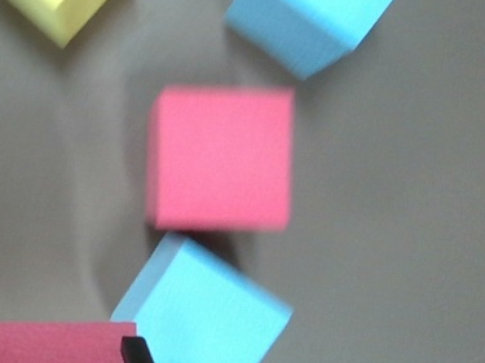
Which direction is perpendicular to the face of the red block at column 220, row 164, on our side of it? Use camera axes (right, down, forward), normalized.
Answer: (0.25, -0.02, -0.97)
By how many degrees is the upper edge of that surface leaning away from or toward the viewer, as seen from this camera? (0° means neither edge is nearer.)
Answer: away by 3°
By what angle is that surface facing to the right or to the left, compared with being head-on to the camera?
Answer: right by 12°
